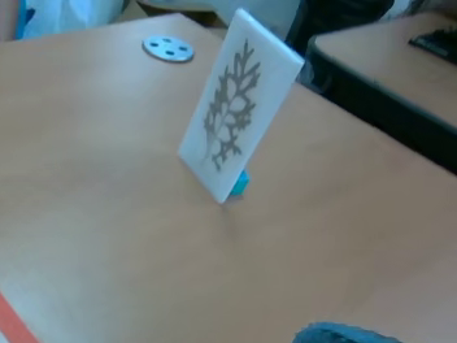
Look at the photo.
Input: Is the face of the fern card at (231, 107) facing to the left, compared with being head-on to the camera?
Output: yes
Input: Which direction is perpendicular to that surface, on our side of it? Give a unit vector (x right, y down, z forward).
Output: (-0.72, 0.00, -0.69)
